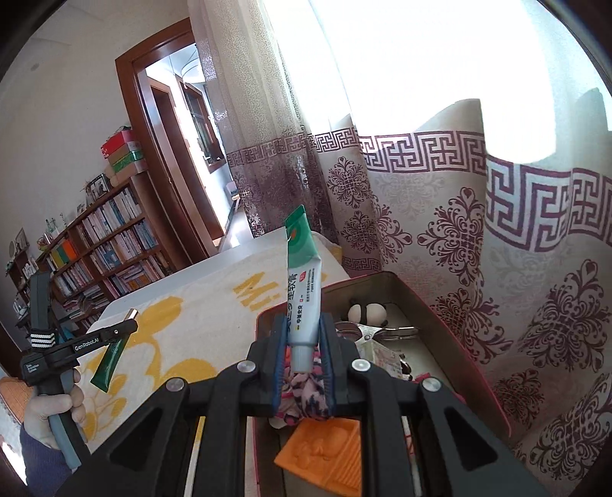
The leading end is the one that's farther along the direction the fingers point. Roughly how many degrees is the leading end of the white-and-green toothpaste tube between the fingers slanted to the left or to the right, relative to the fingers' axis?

2° left.

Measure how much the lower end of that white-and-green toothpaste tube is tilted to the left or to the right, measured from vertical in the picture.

2° right.

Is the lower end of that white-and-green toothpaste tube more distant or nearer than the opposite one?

Nearer.

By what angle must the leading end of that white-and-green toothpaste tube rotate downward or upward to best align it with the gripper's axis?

Turn it 36° down.

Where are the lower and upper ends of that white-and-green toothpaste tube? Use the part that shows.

column 305, row 372 and column 299, row 205

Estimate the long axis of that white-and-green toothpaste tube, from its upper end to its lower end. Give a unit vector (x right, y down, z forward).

(0.04, 0.74, -0.67)

